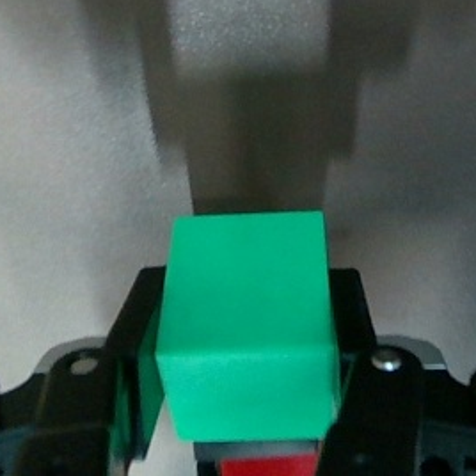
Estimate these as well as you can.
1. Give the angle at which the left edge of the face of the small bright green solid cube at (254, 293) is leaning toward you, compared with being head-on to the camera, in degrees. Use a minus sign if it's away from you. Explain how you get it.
Normal (right, down, forward): [-0.05, -0.69, -0.73]
Result: -2
